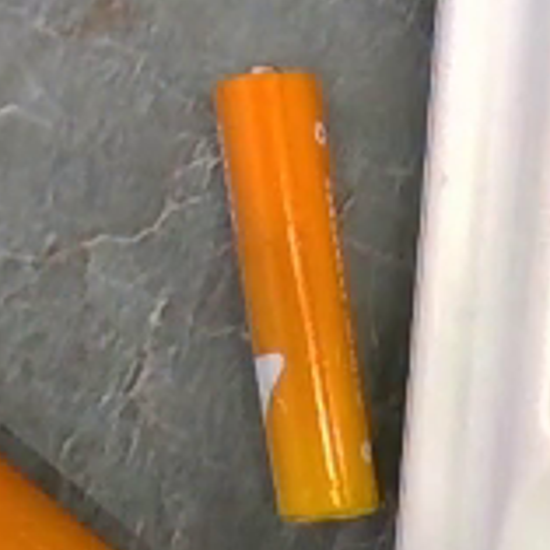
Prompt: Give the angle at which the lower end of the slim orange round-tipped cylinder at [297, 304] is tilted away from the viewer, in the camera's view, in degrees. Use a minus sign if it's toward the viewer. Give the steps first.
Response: Ends: lower [330, 520]; upper [261, 71]
Axis, upper to lower (right, down, forward): [0.13, 0.99, -0.05]
Result: -2

